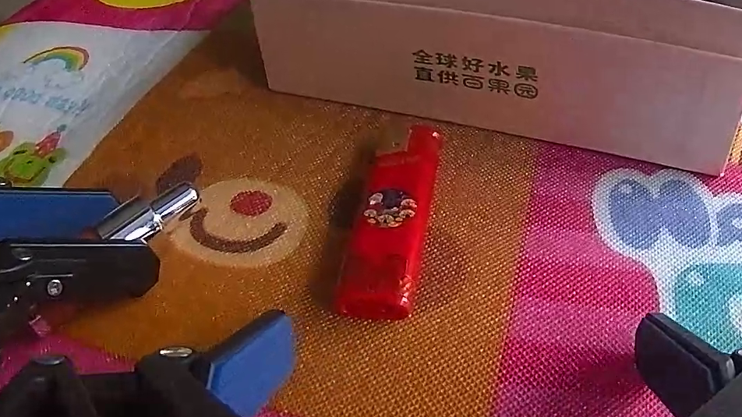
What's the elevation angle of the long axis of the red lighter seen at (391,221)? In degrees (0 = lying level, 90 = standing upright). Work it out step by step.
Ends: lower (369,321); upper (414,122)
Axis, upper to lower (right, down, forward): (-0.19, 0.70, -0.69)
Up: (-0.11, -0.72, -0.69)
Result: 0°
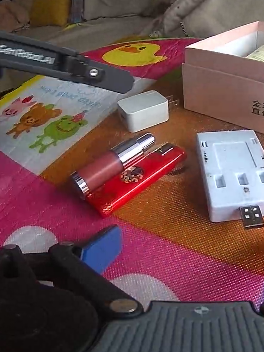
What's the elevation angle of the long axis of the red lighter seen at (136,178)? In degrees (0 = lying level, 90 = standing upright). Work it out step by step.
Ends: left (92,209); right (181,147)
Axis, right to left (right, down, forward): (-0.77, 0.52, -0.37)
Up: (-0.17, -0.71, -0.68)
Result: 1°
